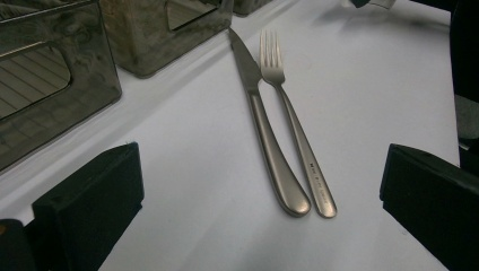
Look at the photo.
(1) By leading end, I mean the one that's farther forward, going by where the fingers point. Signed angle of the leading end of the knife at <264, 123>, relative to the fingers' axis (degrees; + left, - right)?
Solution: 11
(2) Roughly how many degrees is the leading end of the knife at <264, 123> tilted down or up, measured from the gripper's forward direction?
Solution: 32 degrees up
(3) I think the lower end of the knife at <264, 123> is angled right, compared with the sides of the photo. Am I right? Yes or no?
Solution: yes
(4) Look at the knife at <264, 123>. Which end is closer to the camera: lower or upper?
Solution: the lower end
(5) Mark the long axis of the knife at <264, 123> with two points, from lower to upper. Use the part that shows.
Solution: <293, 218> and <234, 26>
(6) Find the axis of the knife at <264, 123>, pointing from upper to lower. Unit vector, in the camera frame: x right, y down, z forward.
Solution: (0.15, 0.75, -0.64)
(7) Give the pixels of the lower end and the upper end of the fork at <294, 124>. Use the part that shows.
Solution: <331, 217> and <258, 33>
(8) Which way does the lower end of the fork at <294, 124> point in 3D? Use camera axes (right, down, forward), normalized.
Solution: (0.16, 0.77, -0.62)
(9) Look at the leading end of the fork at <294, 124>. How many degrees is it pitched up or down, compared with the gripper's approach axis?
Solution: 33 degrees up
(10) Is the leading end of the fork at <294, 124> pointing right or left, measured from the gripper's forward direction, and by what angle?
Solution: 11 degrees left
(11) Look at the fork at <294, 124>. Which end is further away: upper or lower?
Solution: the upper end
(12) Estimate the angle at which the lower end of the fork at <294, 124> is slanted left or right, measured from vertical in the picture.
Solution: 22 degrees right
